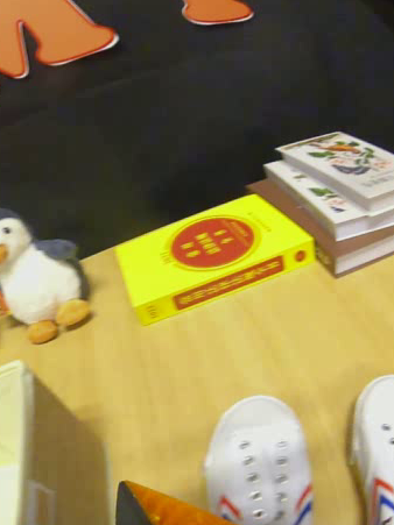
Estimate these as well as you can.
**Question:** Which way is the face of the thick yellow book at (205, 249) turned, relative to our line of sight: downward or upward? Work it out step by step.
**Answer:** Normal (right, down, forward): [-0.26, -0.78, -0.56]
Result: up

